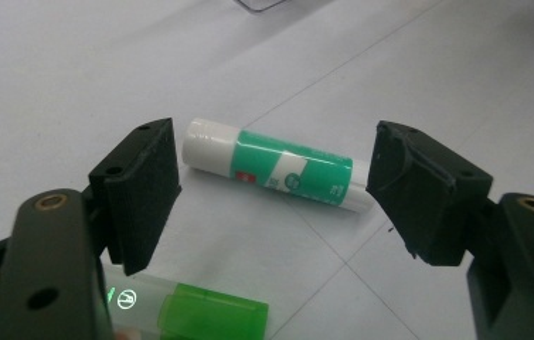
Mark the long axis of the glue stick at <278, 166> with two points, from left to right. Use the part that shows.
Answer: <183, 142> and <376, 191>
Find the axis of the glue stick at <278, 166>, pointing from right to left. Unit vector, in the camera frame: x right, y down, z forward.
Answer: (-0.97, -0.25, 0.05)
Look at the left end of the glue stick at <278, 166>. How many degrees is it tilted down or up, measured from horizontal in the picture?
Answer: up by 14°
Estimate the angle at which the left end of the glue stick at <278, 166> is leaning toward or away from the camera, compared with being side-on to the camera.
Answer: away by 1°
